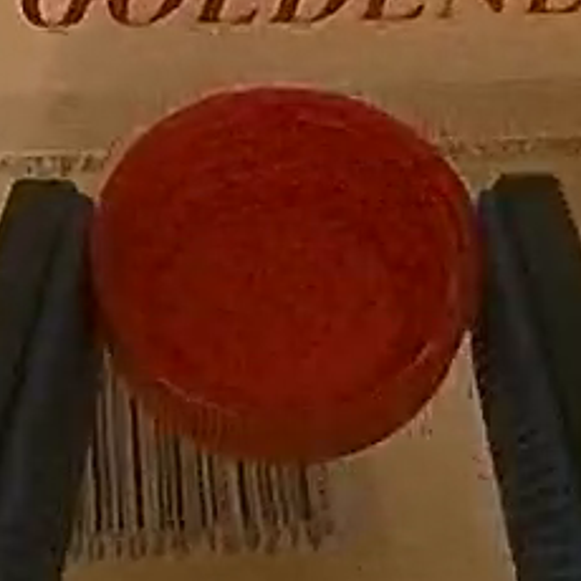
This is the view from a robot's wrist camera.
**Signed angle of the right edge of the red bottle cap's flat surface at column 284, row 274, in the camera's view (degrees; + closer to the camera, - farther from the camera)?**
-4

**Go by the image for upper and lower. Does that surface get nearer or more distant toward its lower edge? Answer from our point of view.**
nearer

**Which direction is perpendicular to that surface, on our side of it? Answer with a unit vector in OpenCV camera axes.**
[0.07, -0.22, -0.97]

